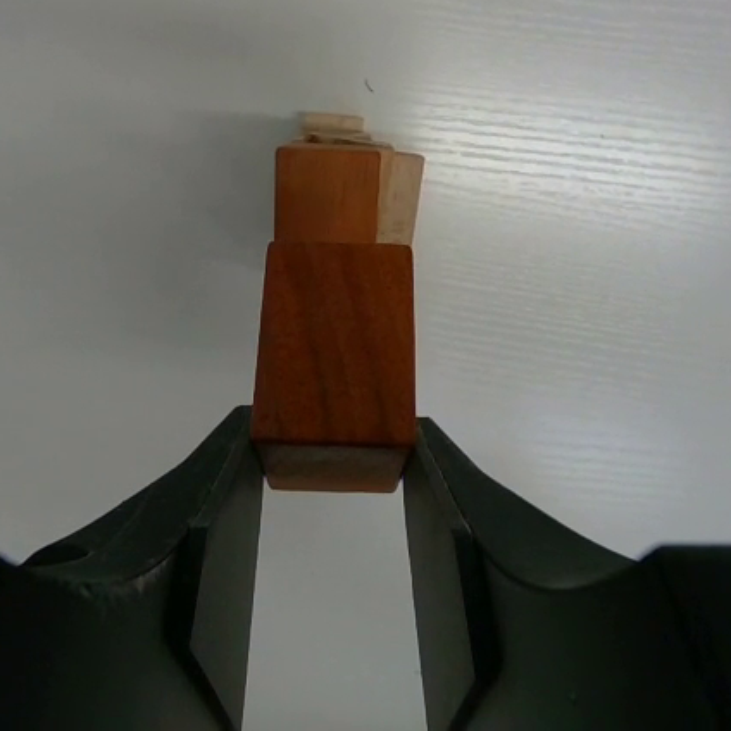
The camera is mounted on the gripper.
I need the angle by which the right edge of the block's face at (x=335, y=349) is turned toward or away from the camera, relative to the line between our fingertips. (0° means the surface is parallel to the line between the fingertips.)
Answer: 3° away
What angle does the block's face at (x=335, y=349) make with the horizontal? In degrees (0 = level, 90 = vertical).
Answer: 41°
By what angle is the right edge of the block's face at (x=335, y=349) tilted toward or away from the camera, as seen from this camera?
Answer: 3° away
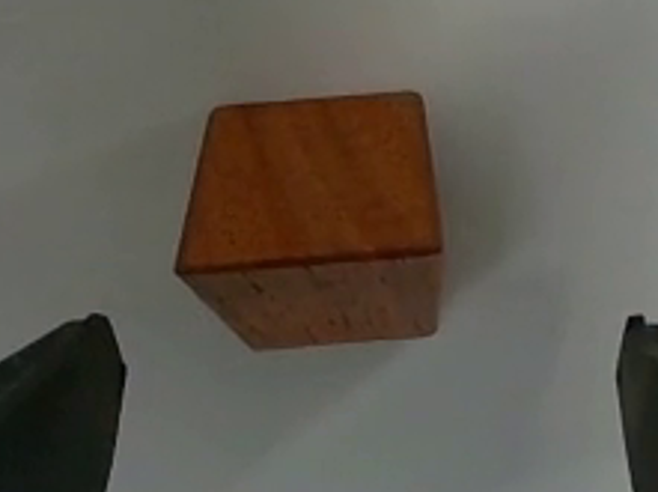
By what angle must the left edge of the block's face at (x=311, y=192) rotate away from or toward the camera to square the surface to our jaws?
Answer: Turn it 4° toward the camera
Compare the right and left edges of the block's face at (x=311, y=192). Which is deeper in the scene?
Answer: Left
